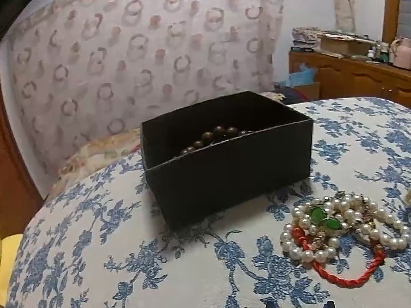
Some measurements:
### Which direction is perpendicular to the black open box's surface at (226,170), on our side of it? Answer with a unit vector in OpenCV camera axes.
[0.27, 0.39, -0.88]

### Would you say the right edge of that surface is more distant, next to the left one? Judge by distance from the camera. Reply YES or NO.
YES

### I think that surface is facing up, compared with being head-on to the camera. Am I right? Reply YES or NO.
NO

